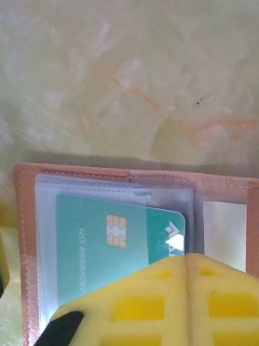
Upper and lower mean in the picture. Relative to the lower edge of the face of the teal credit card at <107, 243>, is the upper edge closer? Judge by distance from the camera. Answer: Yep
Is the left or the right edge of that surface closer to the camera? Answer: Right
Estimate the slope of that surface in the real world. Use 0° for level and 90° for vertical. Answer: 1 degree
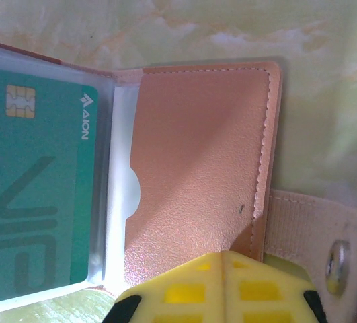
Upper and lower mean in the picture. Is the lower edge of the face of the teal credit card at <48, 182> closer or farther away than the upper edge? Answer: Farther away
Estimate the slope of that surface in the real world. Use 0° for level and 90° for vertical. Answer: 81 degrees
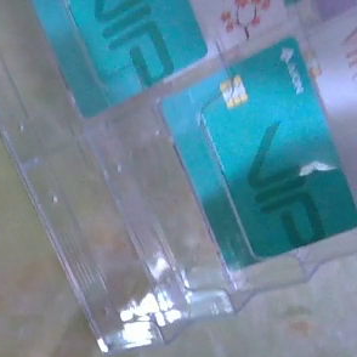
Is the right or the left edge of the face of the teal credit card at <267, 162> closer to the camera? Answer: Left
